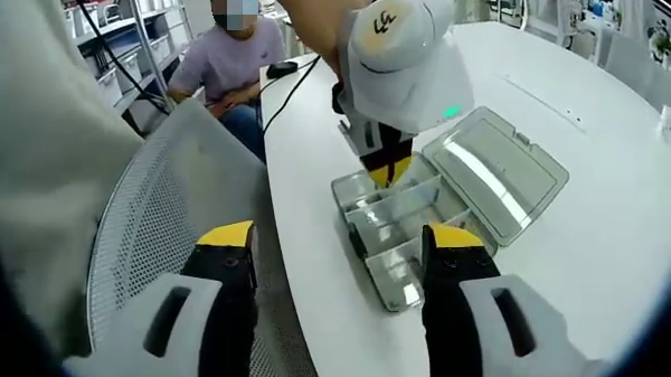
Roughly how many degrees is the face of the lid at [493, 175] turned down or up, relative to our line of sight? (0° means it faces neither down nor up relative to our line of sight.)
Up by 31°
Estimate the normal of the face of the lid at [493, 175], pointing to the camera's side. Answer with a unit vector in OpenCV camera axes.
[-0.44, -0.49, -0.75]
